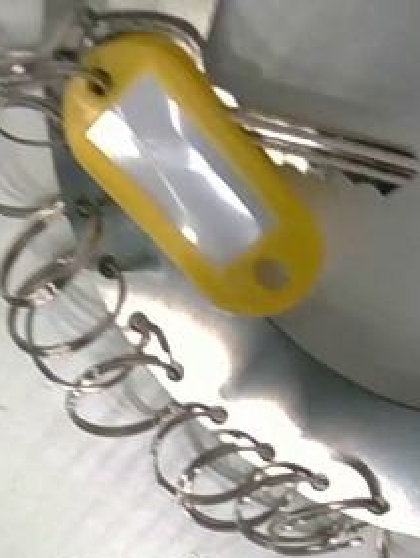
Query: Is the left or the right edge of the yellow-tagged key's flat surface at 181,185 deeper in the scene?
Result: the left edge
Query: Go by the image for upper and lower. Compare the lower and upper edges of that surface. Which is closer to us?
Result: the upper edge
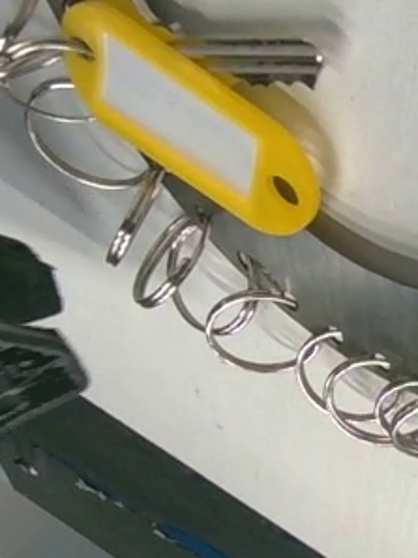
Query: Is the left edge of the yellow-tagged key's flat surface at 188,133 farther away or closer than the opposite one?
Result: farther away
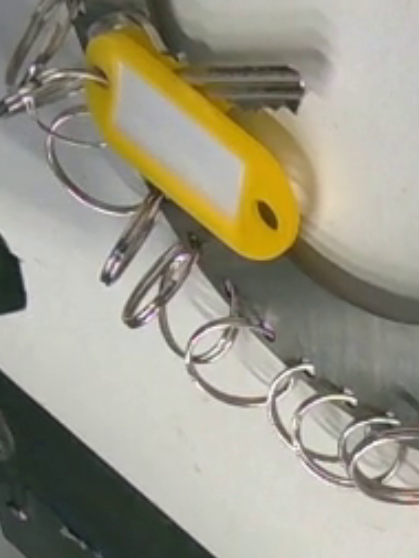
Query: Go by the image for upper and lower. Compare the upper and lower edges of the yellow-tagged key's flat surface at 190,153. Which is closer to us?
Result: the upper edge
